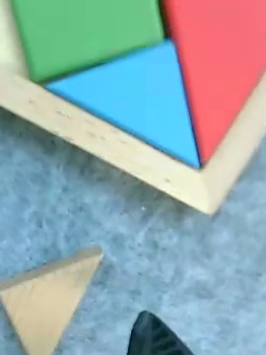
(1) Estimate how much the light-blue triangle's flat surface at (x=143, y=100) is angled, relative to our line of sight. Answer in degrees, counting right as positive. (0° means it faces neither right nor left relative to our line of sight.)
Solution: 12
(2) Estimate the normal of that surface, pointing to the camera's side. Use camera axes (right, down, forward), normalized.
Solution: x=0.20, y=0.17, z=-0.97
